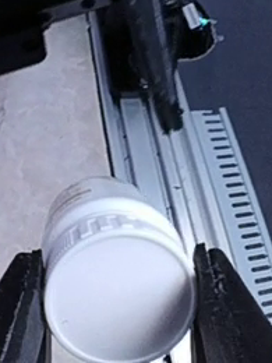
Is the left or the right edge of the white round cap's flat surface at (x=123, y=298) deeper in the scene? Right.
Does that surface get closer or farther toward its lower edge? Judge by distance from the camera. Farther.
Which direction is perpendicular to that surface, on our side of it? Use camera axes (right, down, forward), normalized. x=0.16, y=0.20, z=-0.97
